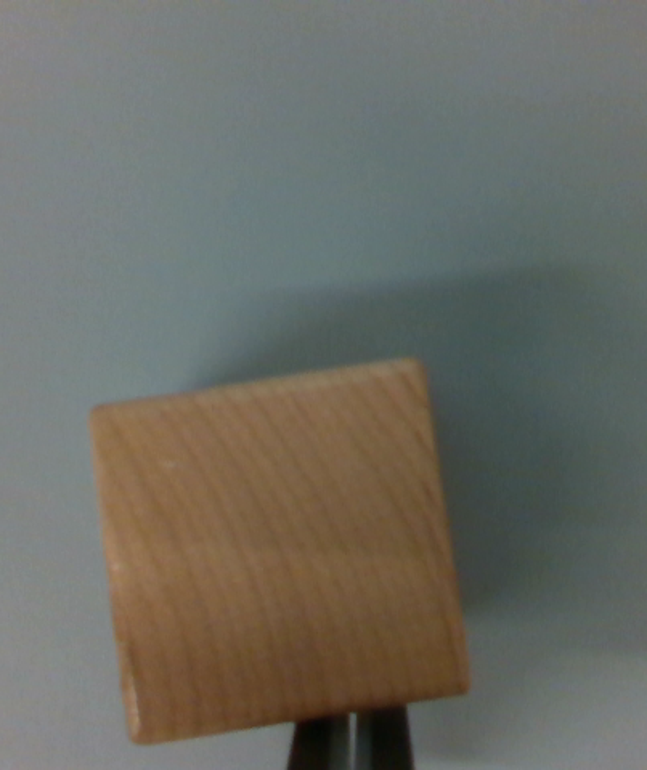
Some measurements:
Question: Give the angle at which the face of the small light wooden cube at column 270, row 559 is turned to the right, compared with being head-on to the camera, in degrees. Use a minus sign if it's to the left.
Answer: -7

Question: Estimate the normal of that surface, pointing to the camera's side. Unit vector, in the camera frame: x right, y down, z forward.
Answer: x=-0.06, y=-0.03, z=-1.00

